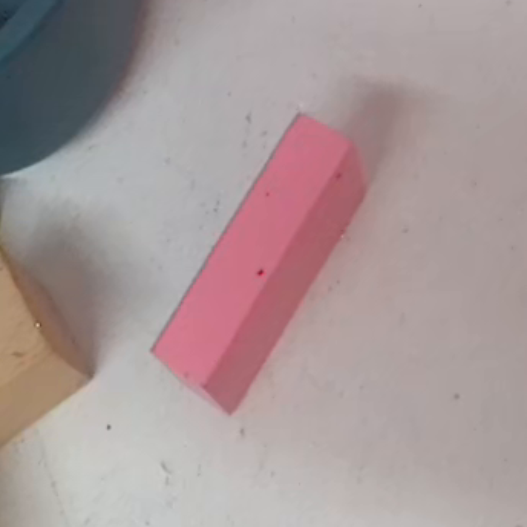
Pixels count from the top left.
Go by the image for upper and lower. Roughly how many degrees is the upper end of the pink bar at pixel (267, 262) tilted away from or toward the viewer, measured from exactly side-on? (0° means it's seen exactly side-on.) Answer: 10° away
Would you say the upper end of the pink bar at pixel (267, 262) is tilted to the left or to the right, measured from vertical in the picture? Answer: right
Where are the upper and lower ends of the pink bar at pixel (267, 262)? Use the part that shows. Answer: (343, 135) and (192, 388)
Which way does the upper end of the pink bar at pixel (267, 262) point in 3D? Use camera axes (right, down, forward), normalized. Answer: (0.53, -0.83, 0.18)
